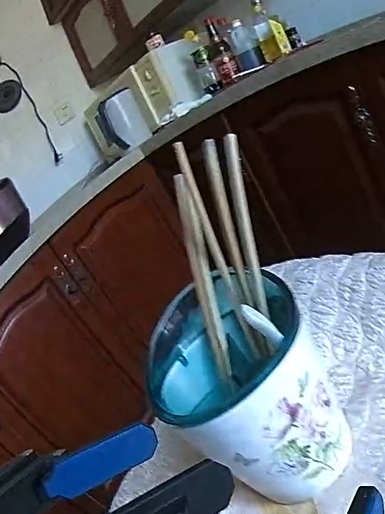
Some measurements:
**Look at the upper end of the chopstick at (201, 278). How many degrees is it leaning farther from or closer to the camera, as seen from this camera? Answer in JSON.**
{"direction": "farther", "degrees": 6}

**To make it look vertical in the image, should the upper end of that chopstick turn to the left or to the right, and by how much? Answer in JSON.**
{"turn": "right", "degrees": 13}

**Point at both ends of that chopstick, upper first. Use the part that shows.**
(181, 173) and (230, 380)

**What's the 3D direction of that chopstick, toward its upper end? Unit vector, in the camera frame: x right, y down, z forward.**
[-0.25, -0.95, 0.16]

